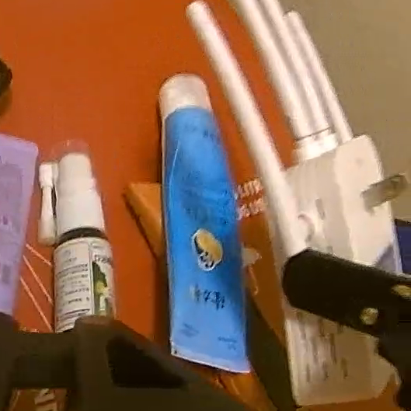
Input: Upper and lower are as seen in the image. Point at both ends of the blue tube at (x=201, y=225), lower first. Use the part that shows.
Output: (x=203, y=377) and (x=181, y=74)
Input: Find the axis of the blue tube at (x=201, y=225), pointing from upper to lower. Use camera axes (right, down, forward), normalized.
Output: (0.11, 0.87, -0.48)
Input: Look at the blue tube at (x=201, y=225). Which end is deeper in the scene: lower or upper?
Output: The upper end
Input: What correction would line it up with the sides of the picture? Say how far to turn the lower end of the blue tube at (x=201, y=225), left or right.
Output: Turn it left by 4°
